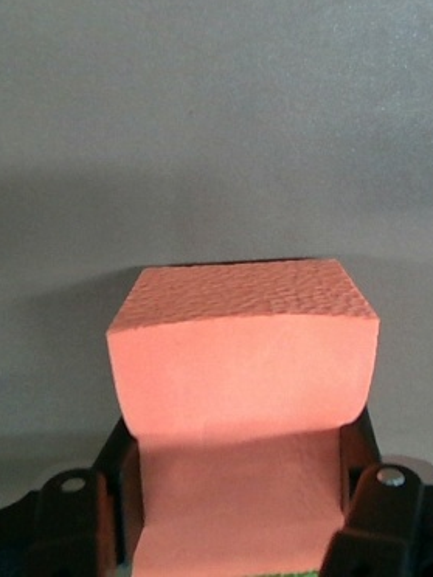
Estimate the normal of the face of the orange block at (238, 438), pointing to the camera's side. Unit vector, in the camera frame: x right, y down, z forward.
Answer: x=-0.04, y=0.26, z=-0.97
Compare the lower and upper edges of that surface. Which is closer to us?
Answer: Upper
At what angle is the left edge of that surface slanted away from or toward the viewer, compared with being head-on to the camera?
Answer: 0 degrees
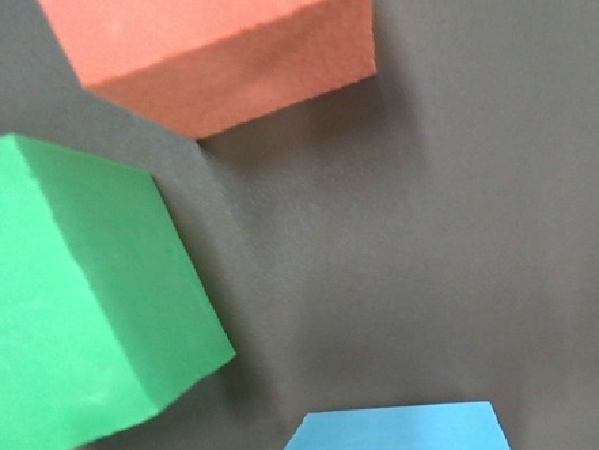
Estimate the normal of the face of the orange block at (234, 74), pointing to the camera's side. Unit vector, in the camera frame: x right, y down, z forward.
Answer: x=0.36, y=0.93, z=-0.08
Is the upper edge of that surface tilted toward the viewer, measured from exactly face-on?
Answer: Yes
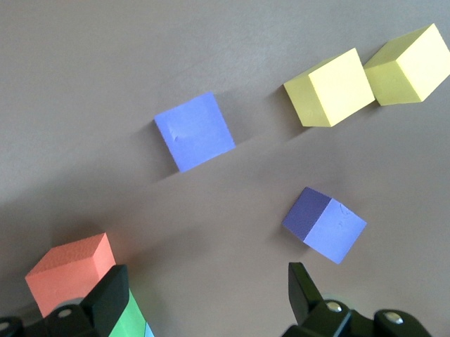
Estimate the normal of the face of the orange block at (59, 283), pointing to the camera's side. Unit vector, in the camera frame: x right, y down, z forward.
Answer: x=0.20, y=0.10, z=-0.97
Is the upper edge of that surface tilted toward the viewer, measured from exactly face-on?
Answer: Yes
